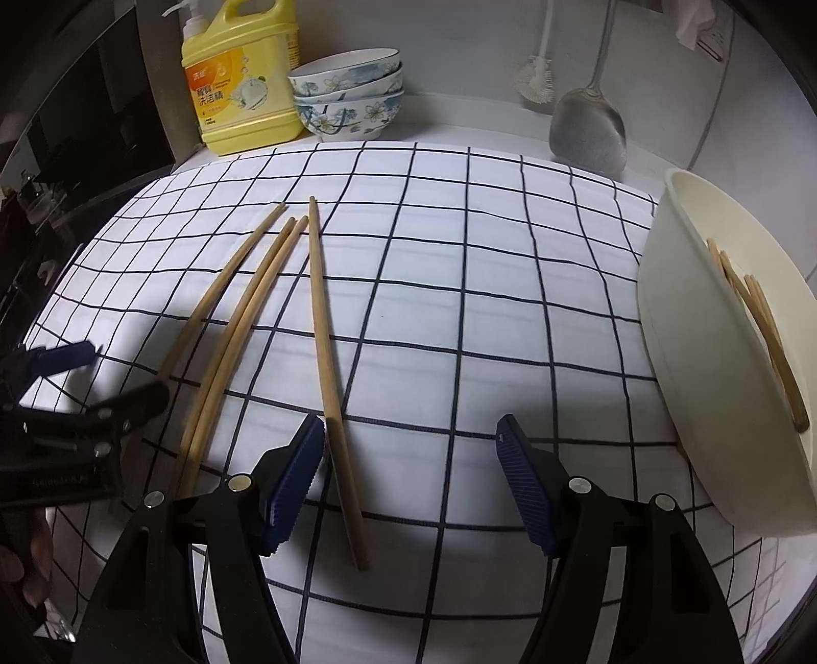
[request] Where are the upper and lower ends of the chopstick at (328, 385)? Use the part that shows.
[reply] (313, 197) and (366, 569)
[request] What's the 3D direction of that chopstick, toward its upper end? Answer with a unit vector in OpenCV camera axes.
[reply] [-0.24, -0.81, 0.54]
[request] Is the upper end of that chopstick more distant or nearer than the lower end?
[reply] more distant
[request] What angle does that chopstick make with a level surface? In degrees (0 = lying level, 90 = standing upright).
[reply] 0 degrees
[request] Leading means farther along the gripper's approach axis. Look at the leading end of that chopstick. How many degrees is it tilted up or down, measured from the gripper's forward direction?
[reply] up by 44 degrees
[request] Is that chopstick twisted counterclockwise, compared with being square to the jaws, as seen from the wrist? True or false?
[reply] true
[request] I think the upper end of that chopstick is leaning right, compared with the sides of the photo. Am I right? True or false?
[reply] false
